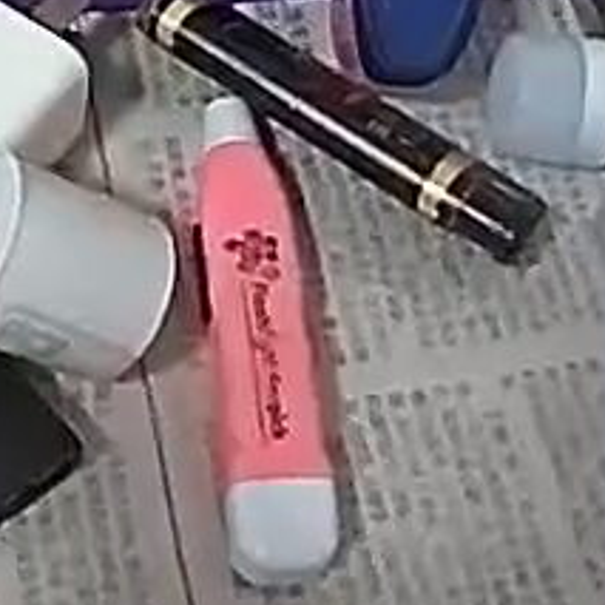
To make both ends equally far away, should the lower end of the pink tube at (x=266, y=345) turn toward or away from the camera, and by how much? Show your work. Ends: lower (x=293, y=585); upper (x=235, y=104)
Axis, upper to lower (right, down, forward): [0.13, 0.87, -0.48]
Result: Turn it away from the camera by 28°
